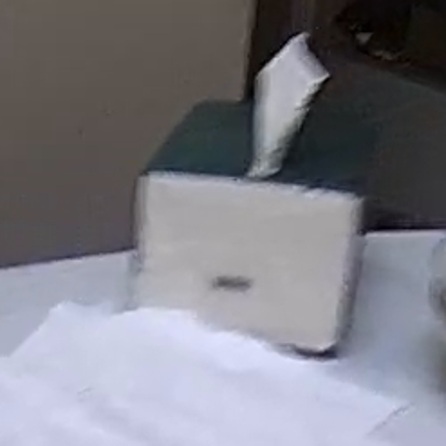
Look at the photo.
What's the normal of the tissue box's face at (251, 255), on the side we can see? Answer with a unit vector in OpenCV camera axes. [-0.15, 0.29, -0.95]
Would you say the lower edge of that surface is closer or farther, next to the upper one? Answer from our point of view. Farther.
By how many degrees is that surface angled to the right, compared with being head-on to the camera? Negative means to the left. -8
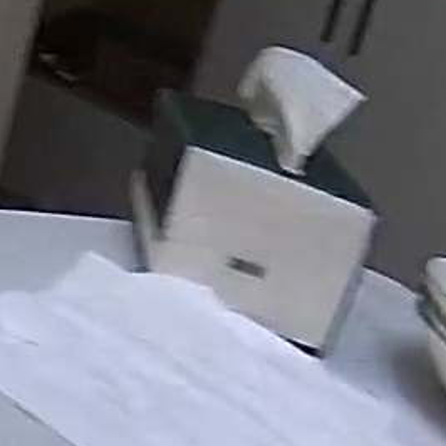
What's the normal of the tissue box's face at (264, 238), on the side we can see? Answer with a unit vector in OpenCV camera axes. [0.08, 0.27, -0.96]
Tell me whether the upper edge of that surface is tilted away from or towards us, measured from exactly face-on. Towards us.
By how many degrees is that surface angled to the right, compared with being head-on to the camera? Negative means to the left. 7
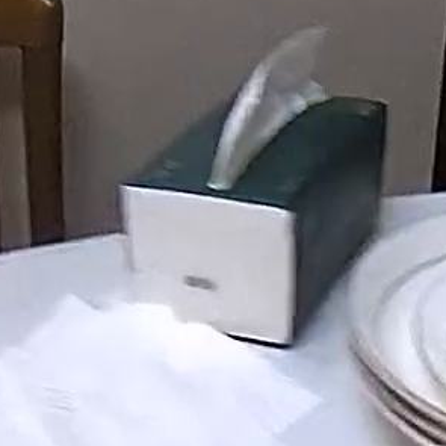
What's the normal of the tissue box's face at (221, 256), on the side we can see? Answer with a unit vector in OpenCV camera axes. [-0.40, 0.40, -0.82]
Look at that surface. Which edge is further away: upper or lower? The lower edge.
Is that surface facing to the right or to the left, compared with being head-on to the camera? To the left.
